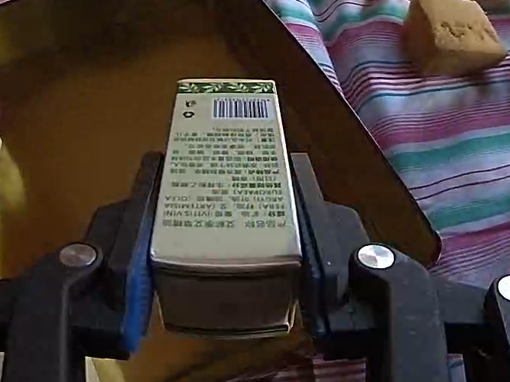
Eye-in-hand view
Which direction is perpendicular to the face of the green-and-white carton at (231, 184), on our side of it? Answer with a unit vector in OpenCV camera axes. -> (0.01, -0.71, -0.71)
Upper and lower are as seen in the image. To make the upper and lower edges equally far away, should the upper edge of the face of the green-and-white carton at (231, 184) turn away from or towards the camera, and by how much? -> Turn it 46° towards the camera
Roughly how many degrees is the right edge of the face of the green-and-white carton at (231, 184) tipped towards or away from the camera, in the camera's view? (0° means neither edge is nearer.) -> 2° towards the camera
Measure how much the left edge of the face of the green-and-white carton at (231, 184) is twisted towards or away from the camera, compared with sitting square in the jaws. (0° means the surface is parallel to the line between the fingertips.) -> 3° away from the camera
